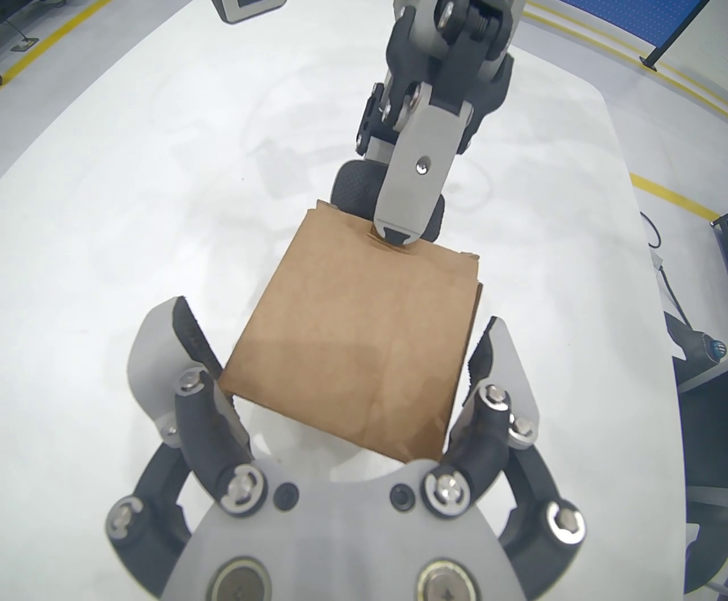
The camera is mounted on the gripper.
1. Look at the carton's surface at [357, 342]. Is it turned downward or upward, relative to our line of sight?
upward
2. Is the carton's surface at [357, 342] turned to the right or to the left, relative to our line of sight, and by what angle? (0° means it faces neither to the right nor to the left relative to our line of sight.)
11° to the right
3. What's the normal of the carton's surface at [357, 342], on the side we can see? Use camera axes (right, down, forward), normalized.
x=0.21, y=-0.38, z=-0.90
